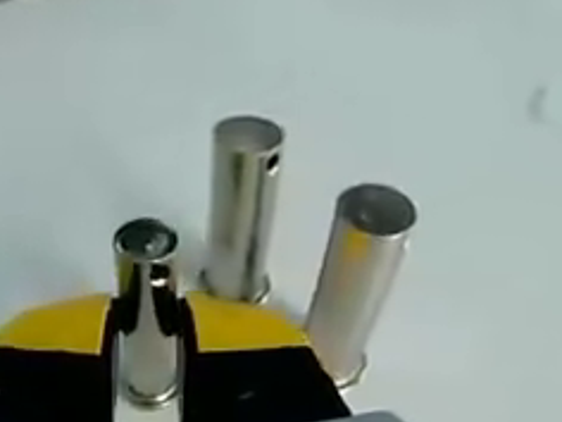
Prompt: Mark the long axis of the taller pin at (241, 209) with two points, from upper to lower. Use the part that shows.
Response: (251, 116) and (229, 301)

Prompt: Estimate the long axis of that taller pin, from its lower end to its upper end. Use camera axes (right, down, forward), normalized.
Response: x=0.12, y=-0.78, z=-0.61

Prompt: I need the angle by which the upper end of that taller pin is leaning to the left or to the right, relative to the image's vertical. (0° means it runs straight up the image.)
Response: 7 degrees right

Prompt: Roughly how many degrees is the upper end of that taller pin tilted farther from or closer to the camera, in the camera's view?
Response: 40 degrees closer

